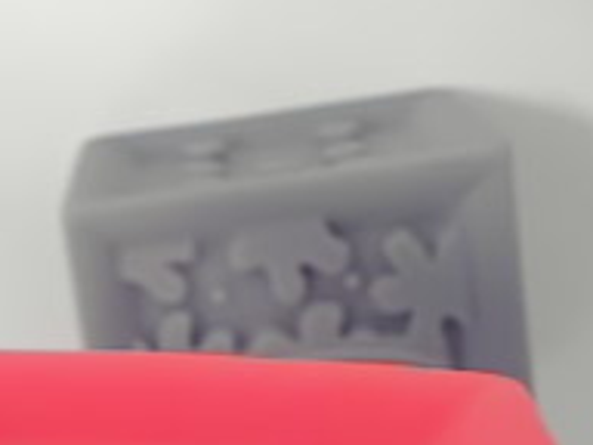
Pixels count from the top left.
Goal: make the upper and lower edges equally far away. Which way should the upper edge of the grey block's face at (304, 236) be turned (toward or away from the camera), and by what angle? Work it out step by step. Normal (right, down, forward): (0.06, 0.18, -0.98)
Result: Turn it away from the camera by 11 degrees
